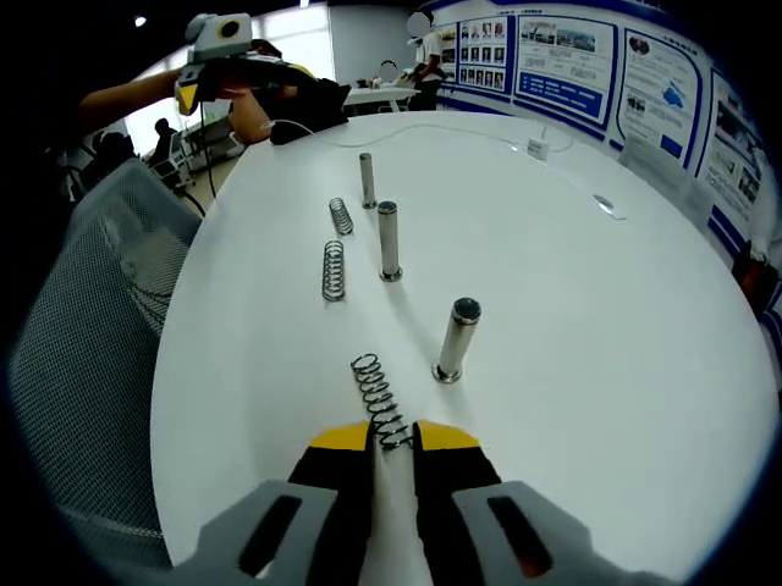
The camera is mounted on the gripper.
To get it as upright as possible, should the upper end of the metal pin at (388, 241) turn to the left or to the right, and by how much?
Turn it right by 1 degree.
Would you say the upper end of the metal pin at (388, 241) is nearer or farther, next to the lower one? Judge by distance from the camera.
Nearer.
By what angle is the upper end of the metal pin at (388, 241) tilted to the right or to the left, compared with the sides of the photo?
Left by 4 degrees.
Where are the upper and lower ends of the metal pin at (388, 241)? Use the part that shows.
(386, 201) and (391, 281)
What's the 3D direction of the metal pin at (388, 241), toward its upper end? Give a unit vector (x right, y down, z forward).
(-0.05, -0.65, -0.76)
